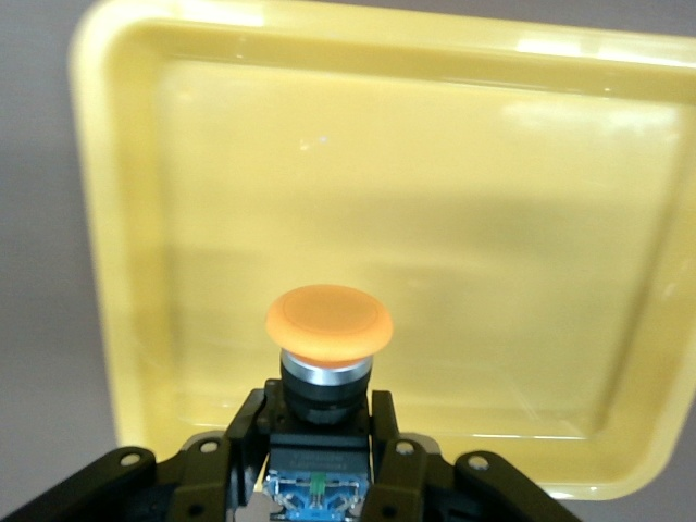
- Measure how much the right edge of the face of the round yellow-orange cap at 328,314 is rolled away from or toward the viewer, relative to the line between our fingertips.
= 4° away from the viewer
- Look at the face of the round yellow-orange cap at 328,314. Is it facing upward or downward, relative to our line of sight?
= Upward
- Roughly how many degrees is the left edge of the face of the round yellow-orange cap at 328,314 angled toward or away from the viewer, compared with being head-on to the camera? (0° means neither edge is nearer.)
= 4° toward the viewer
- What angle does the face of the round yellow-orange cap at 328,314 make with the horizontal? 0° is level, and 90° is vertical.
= 80°
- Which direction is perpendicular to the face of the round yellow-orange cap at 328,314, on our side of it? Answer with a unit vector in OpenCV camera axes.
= x=0.06, y=-0.88, z=-0.46
